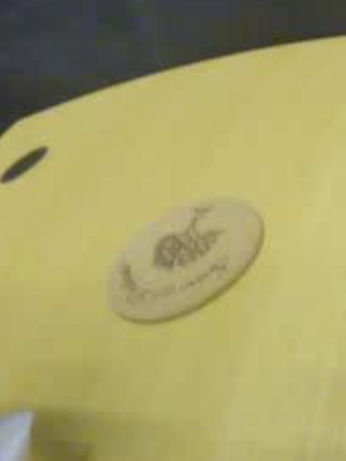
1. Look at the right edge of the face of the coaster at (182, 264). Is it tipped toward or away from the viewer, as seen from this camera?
Toward.
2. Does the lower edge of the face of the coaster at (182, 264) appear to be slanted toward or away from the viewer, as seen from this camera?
Toward.
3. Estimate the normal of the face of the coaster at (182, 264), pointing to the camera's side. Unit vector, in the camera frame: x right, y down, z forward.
[-0.45, -0.68, -0.58]
